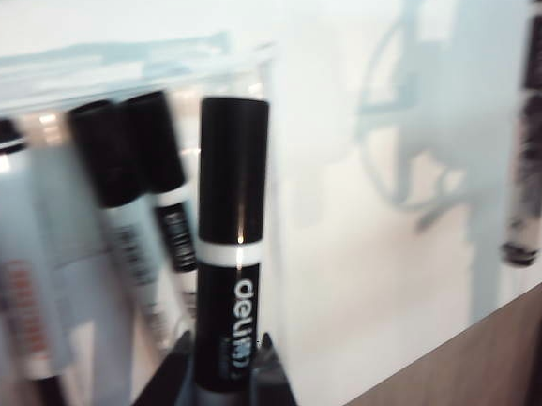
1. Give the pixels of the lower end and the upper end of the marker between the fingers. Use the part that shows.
[222, 402] and [237, 98]
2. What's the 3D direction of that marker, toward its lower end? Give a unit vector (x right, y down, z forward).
(-0.05, 0.99, 0.13)
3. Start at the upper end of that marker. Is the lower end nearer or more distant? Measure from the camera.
more distant
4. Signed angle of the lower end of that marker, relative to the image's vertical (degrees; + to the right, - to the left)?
-3
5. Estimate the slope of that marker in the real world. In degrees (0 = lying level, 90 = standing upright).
8°
